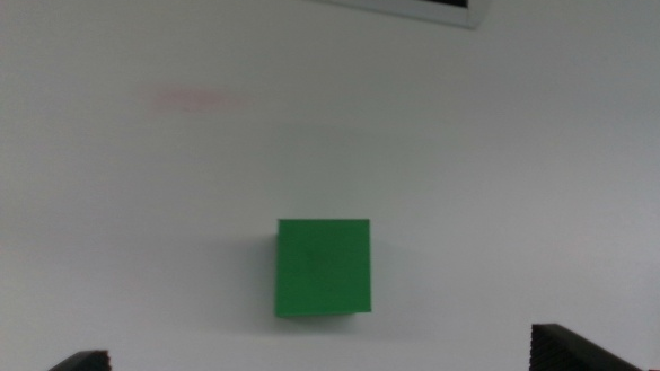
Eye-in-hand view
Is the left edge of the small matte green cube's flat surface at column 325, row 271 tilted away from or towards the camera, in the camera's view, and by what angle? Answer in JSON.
{"direction": "towards", "degrees": 4}
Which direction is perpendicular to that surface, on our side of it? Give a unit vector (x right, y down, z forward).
[0.09, -0.17, -0.98]
